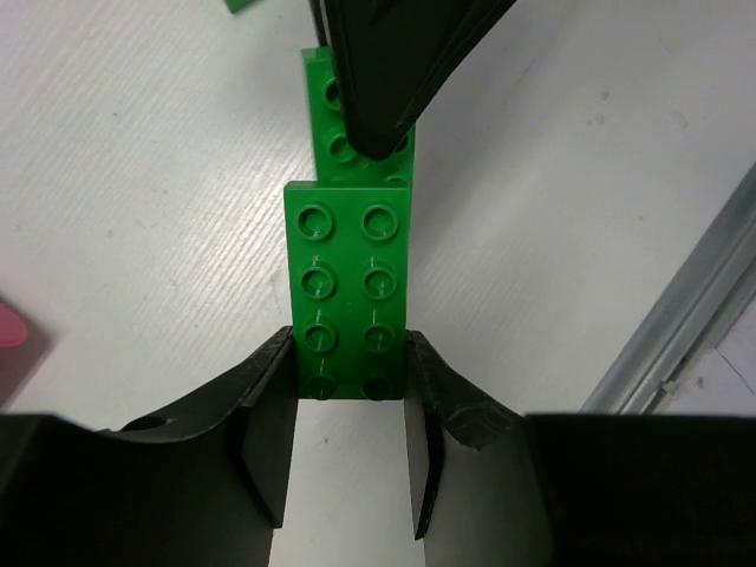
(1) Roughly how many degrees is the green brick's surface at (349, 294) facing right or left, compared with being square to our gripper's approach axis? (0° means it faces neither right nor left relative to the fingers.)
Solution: Right by 1°.
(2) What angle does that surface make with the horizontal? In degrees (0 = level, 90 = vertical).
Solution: 16°.
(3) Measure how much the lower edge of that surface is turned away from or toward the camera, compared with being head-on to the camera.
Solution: Away from the camera by 19°.
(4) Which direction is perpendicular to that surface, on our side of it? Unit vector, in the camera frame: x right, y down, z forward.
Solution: [0.03, 0.30, -0.95]
